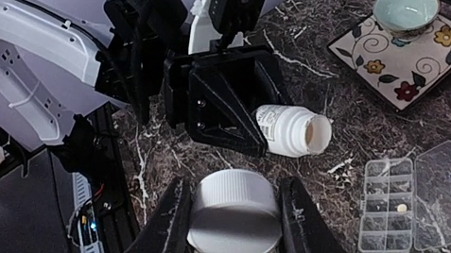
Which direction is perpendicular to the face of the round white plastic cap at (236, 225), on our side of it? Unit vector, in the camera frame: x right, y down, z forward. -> x=0.01, y=0.54, z=-0.84
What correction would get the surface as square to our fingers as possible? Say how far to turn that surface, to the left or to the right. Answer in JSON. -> {"turn": "left", "degrees": 2}
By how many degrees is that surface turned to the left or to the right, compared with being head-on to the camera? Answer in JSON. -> {"direction": "right", "degrees": 3}
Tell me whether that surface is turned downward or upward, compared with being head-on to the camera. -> down
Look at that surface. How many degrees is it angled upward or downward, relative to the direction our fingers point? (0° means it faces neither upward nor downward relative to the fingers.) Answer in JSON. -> {"direction": "up", "degrees": 10}
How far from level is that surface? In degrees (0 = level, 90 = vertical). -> 72°
